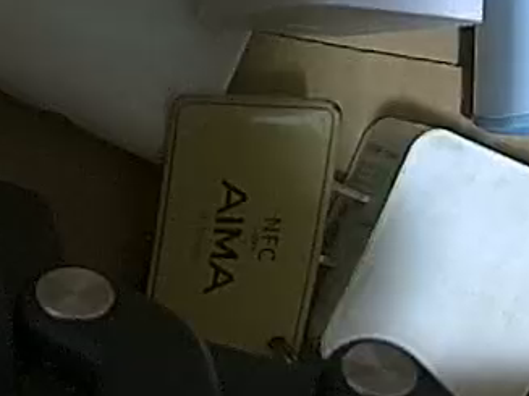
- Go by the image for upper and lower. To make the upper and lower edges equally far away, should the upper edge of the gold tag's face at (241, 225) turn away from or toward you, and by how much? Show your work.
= Normal (right, down, forward): x=0.19, y=0.21, z=-0.96
Result: Turn it 14° away from me
